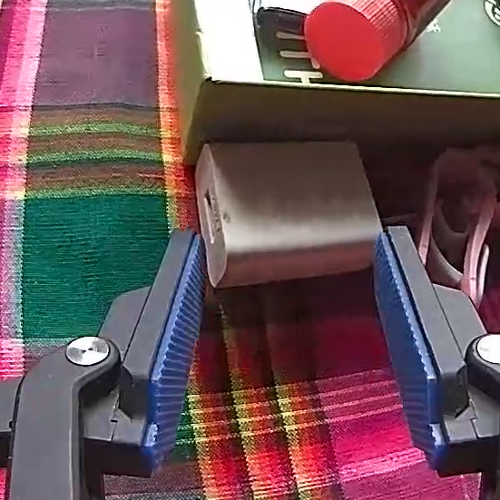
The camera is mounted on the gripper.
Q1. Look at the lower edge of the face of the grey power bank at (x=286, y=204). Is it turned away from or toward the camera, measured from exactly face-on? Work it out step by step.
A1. Normal (right, down, forward): x=0.24, y=-0.37, z=-0.90
Result: Toward.

